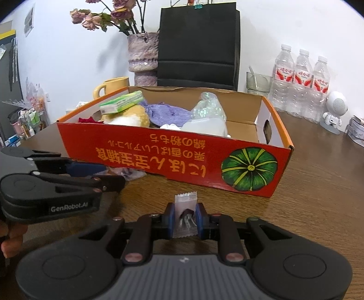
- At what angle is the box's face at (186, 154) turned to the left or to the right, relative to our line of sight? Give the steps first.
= Normal (right, down, forward): [-0.29, 0.54, -0.79]
Result: 19 degrees left
